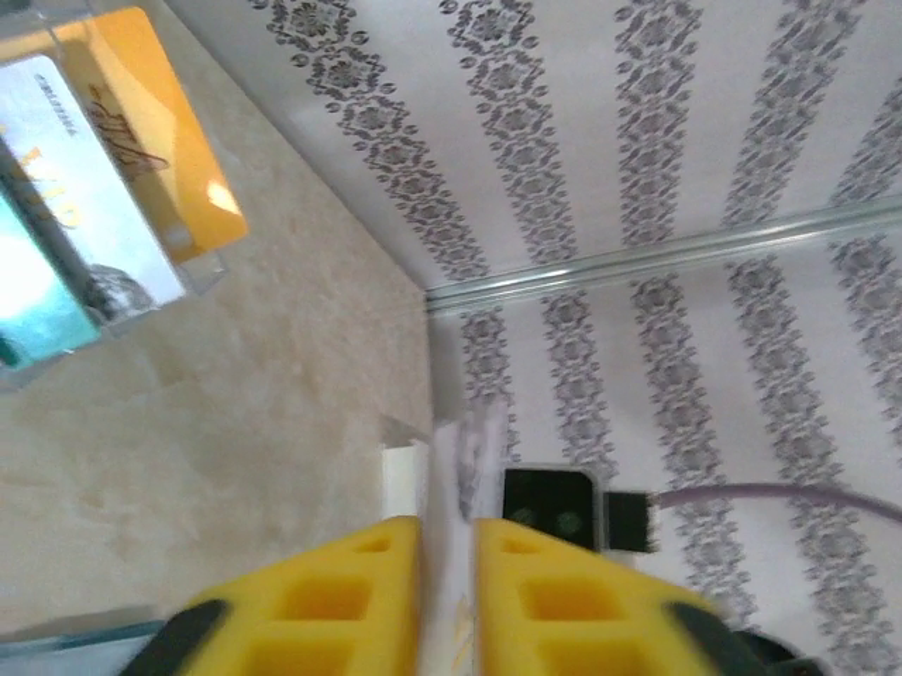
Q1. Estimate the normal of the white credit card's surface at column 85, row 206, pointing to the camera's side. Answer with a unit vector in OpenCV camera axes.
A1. x=0.40, y=0.37, z=-0.84

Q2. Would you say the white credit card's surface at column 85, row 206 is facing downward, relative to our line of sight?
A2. yes

